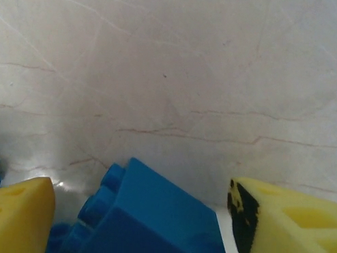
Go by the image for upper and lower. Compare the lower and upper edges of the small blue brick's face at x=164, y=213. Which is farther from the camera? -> the upper edge
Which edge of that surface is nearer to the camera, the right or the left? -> the left edge
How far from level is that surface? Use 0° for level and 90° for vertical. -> 87 degrees
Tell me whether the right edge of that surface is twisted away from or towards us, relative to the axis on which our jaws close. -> away from us
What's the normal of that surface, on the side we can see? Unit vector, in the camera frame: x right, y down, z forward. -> (0.54, -0.78, -0.31)
